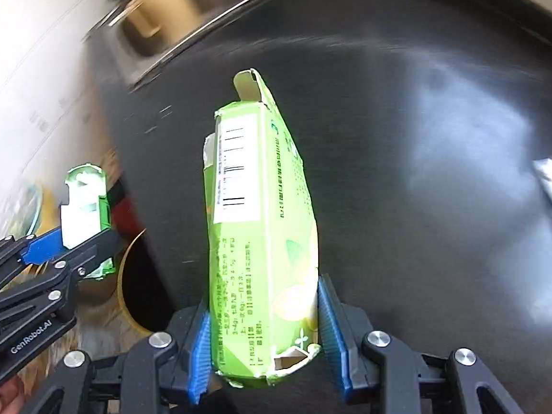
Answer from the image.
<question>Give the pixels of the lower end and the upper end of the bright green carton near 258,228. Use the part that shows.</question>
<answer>269,387 and 249,69</answer>
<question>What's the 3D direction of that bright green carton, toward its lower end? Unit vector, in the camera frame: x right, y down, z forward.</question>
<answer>x=0.08, y=0.92, z=-0.37</answer>
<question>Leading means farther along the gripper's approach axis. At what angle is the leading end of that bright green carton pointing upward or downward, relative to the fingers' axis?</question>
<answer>54 degrees upward</answer>
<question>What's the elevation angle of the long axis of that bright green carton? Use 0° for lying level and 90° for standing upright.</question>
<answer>3 degrees</answer>
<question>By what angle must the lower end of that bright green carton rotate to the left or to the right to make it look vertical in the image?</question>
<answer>turn it 3 degrees to the left</answer>
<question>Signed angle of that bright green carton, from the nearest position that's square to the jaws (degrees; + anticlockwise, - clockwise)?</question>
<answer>5</answer>
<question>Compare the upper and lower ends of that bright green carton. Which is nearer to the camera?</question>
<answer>the lower end</answer>
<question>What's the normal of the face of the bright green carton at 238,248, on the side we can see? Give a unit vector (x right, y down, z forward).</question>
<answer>x=-0.23, y=-0.36, z=-0.90</answer>
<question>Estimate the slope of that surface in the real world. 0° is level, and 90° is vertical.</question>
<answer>5 degrees</answer>
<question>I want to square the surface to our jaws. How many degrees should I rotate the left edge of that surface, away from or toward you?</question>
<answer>turn it 15 degrees toward me</answer>
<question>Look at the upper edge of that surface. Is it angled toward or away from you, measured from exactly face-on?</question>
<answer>away from me</answer>
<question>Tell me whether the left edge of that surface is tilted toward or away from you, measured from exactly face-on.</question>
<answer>away from me</answer>
